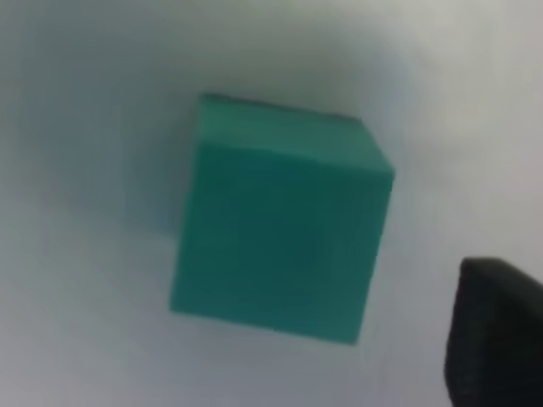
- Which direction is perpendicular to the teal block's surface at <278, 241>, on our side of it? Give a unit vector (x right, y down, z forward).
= (0.03, 0.35, -0.94)
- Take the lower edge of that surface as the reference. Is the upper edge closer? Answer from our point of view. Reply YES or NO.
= YES
